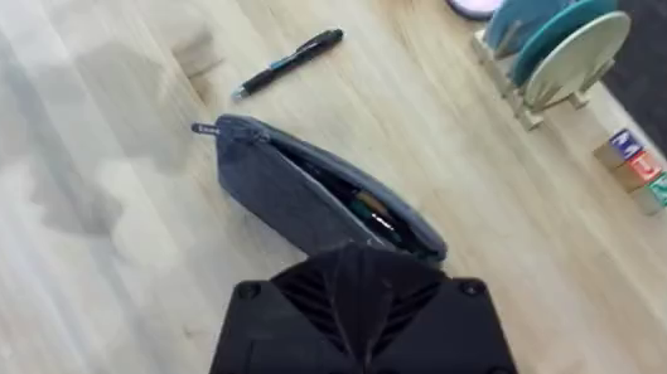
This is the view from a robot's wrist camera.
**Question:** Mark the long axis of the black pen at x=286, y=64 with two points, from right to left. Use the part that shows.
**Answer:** x=341, y=31 and x=232, y=97

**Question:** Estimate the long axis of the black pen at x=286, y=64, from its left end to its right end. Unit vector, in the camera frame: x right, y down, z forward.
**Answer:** [0.79, -0.56, 0.24]

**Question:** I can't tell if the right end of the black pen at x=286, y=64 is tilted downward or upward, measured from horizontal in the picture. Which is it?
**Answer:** upward

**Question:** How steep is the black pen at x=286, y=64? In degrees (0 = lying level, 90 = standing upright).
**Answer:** 0 degrees

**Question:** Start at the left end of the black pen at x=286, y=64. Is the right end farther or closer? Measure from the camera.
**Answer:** farther

